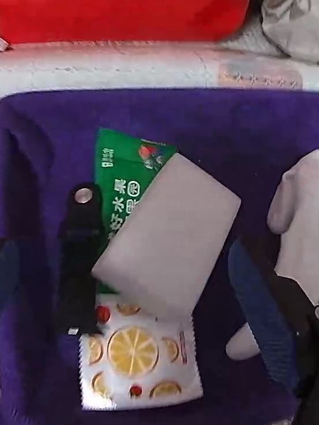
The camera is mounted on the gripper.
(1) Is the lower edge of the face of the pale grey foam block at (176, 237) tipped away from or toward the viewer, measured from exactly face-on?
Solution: Toward the viewer
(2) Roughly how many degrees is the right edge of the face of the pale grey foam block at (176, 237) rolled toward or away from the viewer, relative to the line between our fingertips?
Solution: 17° away from the viewer
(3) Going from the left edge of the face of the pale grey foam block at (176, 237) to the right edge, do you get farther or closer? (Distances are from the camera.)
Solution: Farther
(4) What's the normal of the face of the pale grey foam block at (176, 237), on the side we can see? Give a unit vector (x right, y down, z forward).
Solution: x=0.39, y=-0.33, z=-0.86
